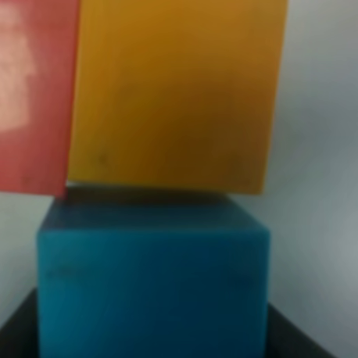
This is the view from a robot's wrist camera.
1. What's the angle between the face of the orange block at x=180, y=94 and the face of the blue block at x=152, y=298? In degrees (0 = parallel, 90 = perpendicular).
5 deg
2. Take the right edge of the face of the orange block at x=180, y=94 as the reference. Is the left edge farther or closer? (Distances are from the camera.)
closer
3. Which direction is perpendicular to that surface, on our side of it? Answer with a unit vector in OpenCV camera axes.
x=0.24, y=0.09, z=-0.97
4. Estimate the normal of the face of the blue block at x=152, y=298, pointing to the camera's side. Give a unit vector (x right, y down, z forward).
x=0.18, y=0.16, z=-0.97
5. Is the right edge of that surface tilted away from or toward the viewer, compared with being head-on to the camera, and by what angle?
8 deg away
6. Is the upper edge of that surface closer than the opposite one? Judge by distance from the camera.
yes
